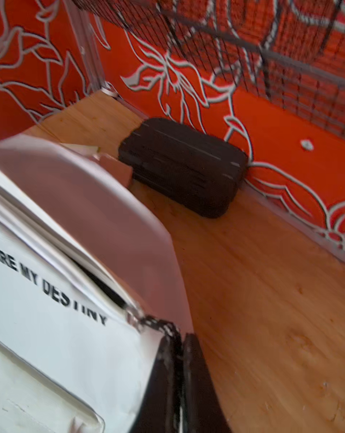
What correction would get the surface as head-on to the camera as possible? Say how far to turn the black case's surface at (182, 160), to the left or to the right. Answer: turn it right by 2°
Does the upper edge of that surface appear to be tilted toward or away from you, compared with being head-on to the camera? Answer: away
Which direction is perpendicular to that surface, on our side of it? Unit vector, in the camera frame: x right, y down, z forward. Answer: [-0.06, -0.53, -0.85]
